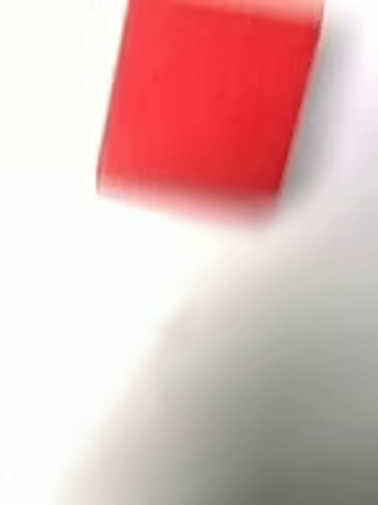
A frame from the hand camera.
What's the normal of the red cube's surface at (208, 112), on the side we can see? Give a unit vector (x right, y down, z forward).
[0.12, 0.00, -0.99]
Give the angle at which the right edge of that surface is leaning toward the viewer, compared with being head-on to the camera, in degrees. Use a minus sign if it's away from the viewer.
-8
